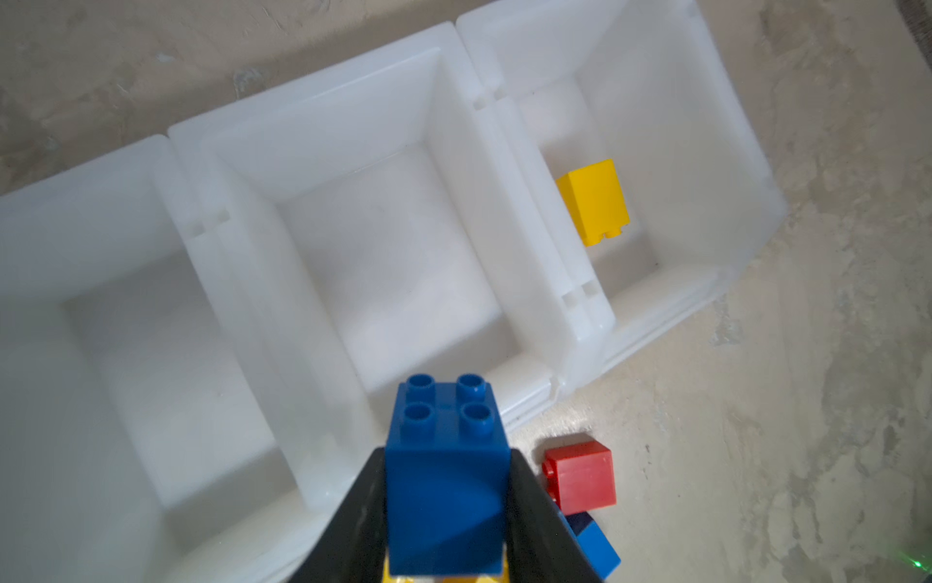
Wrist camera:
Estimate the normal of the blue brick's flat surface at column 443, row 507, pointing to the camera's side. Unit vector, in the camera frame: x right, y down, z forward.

x=0.06, y=0.12, z=-0.99

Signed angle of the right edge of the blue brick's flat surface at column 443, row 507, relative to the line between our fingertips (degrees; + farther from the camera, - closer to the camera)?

0

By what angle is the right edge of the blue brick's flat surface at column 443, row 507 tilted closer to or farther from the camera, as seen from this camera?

0°

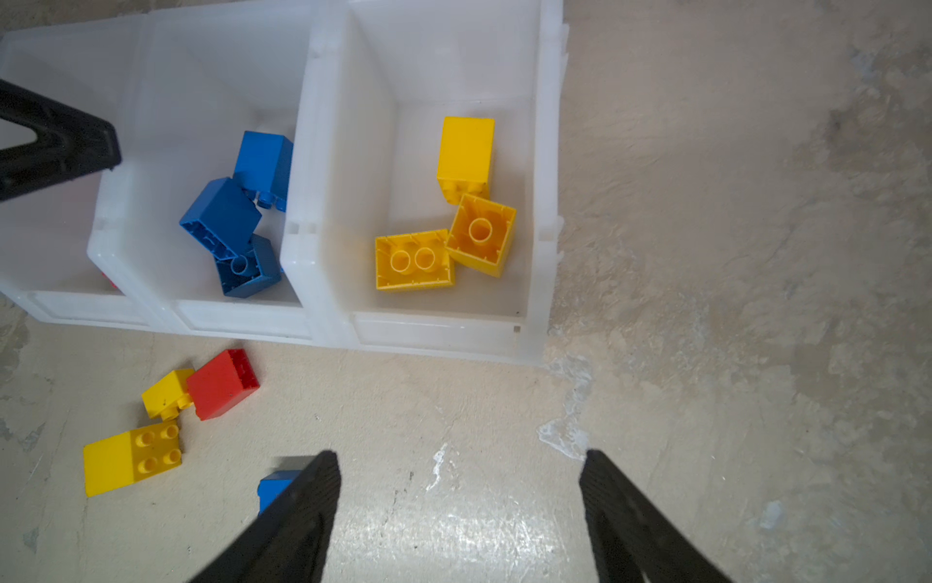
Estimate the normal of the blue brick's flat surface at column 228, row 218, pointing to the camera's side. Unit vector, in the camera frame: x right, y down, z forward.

x=0.94, y=-0.10, z=-0.32

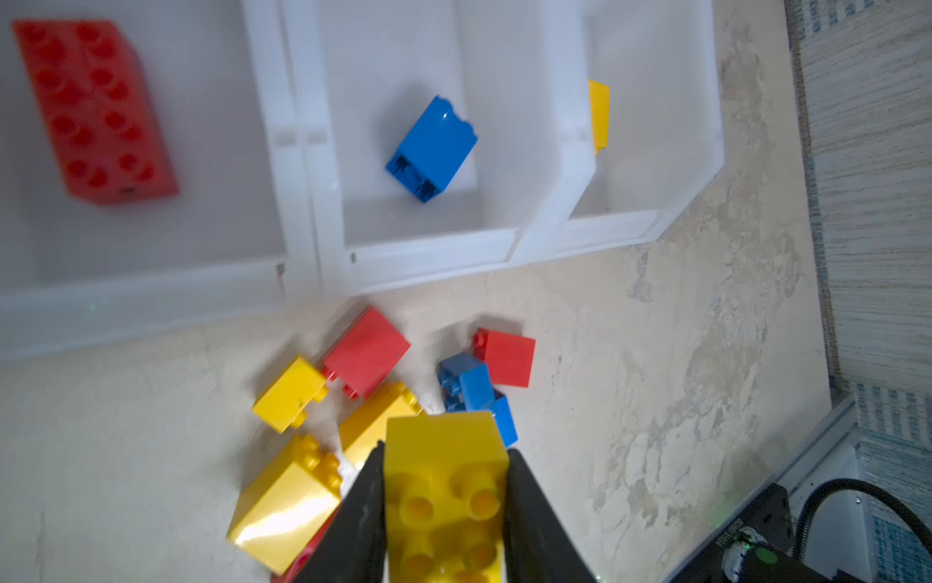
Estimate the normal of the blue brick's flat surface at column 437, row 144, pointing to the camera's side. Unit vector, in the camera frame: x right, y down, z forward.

x=0.45, y=0.02, z=-0.89

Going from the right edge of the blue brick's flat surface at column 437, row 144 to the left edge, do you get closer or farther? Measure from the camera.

closer

